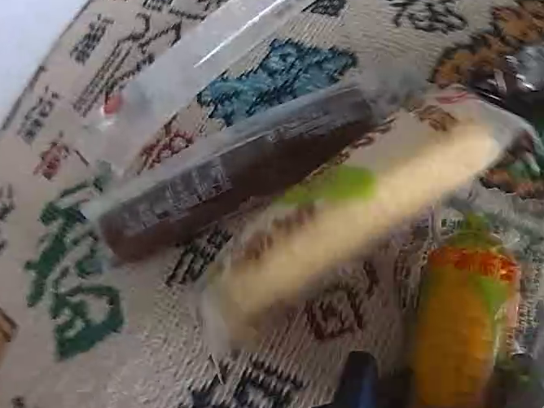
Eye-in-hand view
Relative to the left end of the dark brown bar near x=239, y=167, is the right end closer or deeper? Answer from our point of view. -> closer
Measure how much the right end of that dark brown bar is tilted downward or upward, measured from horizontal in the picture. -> up by 28°
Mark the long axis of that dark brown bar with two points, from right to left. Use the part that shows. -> x=379, y=98 and x=105, y=245
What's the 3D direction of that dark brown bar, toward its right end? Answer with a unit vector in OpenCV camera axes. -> (0.88, -0.45, -0.14)
